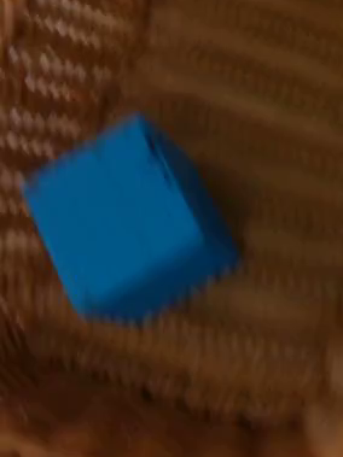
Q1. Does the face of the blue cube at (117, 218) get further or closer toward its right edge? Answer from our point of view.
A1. closer

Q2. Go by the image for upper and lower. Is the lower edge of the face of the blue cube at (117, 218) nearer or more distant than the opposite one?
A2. nearer

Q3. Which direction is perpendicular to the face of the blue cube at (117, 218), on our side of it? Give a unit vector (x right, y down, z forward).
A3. [-0.34, -0.20, -0.92]

